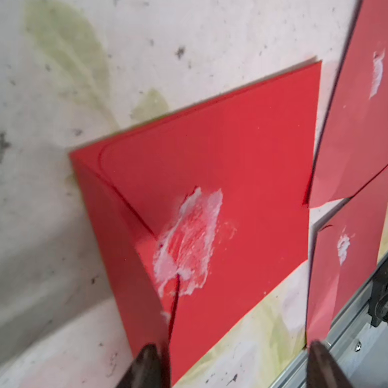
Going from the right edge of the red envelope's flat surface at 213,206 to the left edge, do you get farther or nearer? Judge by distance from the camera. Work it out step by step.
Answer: Normal (right, down, forward): [0.61, 0.37, -0.70]
Result: Nearer.
